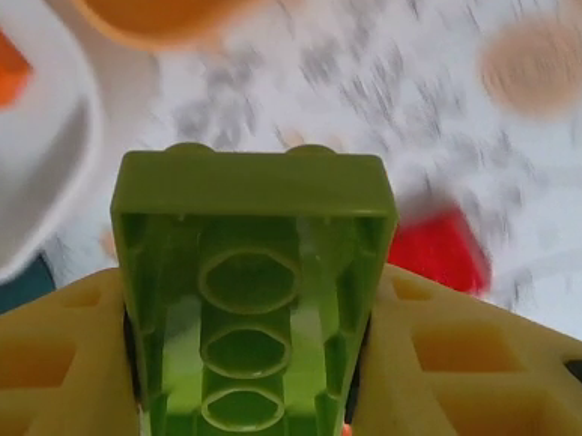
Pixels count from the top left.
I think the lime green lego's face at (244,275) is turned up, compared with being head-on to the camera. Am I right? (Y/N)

N

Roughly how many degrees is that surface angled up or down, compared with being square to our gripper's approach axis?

0°

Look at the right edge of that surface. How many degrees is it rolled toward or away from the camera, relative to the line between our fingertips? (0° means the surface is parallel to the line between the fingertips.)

toward by 1°

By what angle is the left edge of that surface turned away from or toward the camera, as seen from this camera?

0°

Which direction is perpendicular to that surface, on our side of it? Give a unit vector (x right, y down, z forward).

(0.07, 0.63, -0.77)

